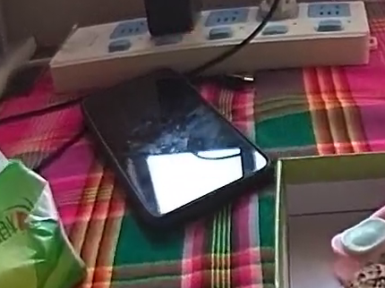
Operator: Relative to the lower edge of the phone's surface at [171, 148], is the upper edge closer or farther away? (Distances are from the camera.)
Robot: Farther away.
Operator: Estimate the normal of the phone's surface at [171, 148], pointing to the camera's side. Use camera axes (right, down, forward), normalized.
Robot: (-0.18, -0.82, -0.55)
